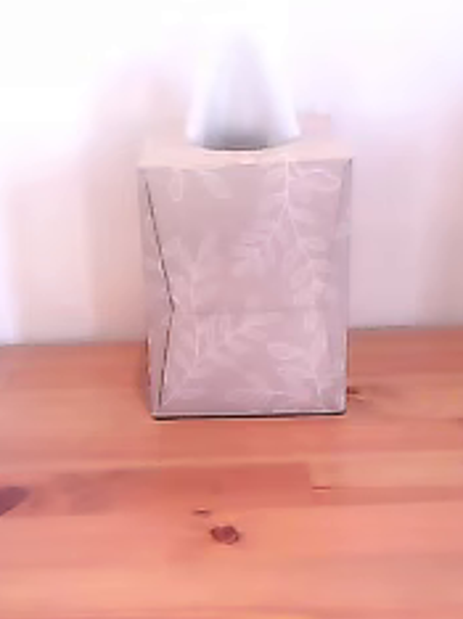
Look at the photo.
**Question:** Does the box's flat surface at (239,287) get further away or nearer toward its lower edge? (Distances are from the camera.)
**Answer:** Further away.

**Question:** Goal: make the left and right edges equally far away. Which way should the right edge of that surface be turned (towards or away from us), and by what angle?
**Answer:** 0 degrees.

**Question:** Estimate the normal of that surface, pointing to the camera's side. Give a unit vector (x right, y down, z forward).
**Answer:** x=-0.01, y=0.33, z=-0.94

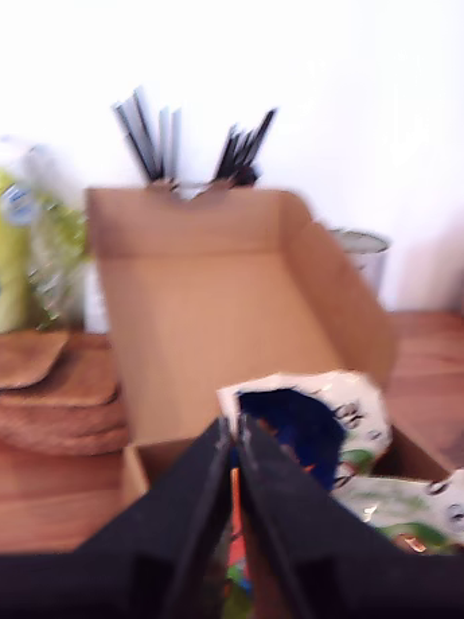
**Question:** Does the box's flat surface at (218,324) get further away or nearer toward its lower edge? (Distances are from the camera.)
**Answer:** Nearer.

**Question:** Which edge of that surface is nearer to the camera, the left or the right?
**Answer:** The left edge.

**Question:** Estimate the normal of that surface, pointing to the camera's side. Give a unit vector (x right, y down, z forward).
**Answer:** x=0.21, y=-0.76, z=-0.62

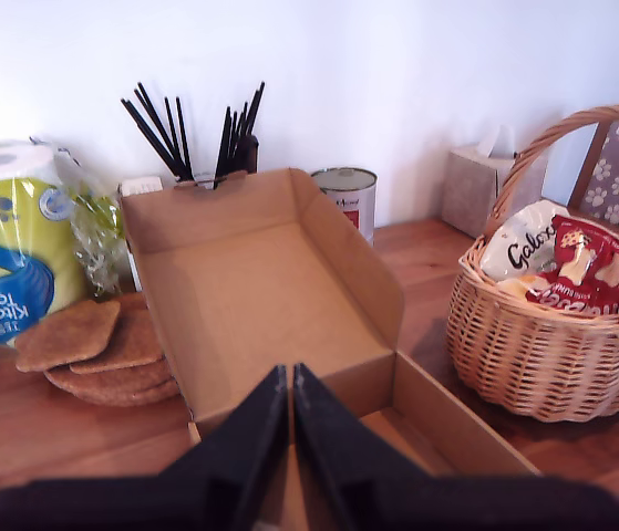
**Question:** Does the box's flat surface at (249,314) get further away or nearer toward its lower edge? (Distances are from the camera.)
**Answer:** Nearer.

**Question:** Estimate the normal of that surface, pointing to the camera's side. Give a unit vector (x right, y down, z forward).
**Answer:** x=0.14, y=-0.72, z=-0.68

